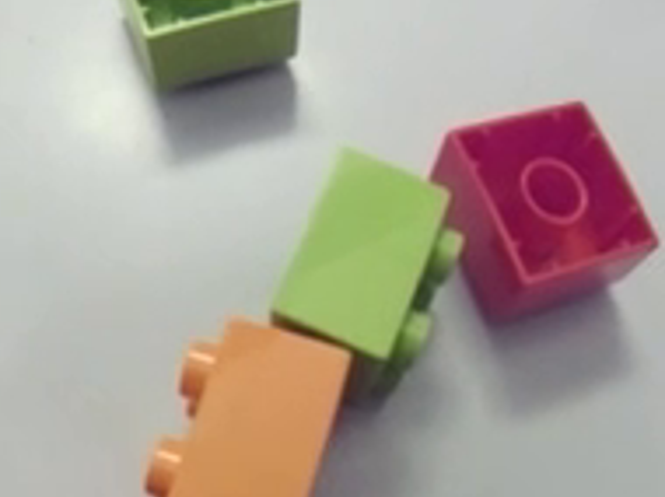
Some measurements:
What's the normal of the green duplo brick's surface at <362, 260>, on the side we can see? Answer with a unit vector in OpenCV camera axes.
x=0.11, y=-0.41, z=-0.91
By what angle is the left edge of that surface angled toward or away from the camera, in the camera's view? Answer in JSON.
{"direction": "toward", "degrees": 9}
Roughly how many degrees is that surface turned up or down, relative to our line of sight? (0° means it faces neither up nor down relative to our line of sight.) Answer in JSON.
{"direction": "up", "degrees": 23}
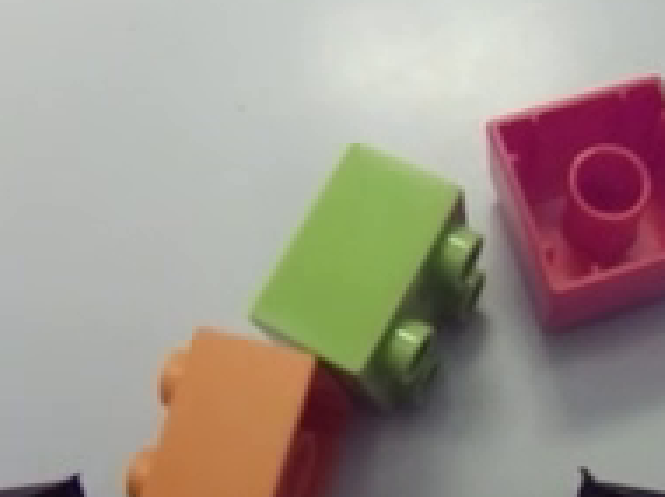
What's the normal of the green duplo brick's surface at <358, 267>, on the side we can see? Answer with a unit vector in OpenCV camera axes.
x=-0.20, y=-0.37, z=-0.91
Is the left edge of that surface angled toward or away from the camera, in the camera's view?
away
